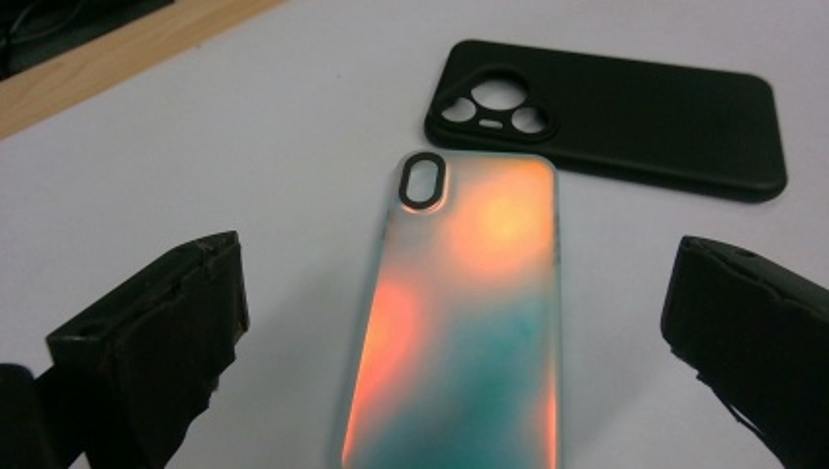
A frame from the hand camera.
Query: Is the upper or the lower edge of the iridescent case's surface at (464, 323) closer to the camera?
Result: Lower.
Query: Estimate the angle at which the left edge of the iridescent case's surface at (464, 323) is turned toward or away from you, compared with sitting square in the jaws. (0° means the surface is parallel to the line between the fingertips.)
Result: 3 degrees away.
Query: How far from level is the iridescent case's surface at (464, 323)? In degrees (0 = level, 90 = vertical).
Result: 1 degree.
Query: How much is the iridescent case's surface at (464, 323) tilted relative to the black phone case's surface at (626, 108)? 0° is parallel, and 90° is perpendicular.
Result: 0 degrees.
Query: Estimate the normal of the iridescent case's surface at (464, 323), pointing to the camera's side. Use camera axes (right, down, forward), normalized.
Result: [-0.05, -0.48, -0.88]
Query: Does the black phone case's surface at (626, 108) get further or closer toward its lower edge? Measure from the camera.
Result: Closer.
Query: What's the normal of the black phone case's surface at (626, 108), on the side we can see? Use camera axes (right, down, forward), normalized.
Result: [-0.05, -0.48, -0.88]
